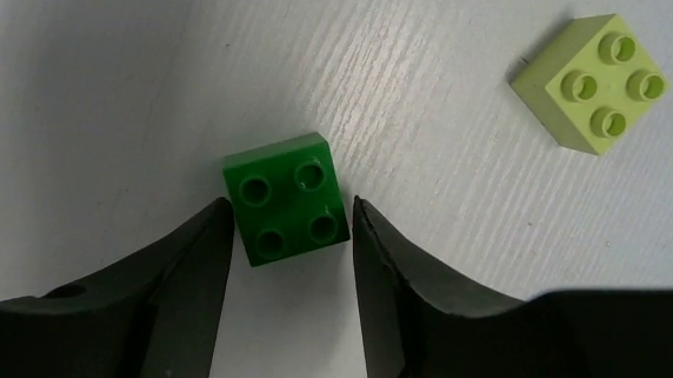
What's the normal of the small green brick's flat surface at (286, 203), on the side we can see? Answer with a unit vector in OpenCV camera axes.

[0.15, 0.19, -0.97]

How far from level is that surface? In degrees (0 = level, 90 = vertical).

4 degrees.

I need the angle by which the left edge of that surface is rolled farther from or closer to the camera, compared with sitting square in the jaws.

6 degrees closer.

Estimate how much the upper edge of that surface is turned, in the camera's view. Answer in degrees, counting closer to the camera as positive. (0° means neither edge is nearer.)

13

